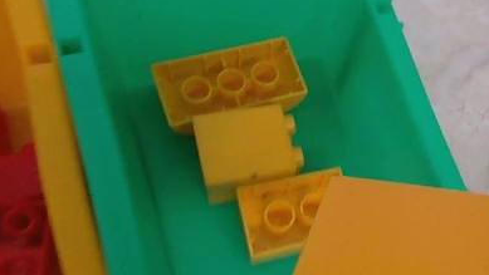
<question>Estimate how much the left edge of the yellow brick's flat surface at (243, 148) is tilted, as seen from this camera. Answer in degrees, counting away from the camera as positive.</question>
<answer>-1</answer>
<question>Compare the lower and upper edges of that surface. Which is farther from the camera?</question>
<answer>The upper edge</answer>
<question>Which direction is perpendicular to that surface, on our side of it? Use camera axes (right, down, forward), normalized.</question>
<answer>x=0.02, y=-0.35, z=-0.94</answer>
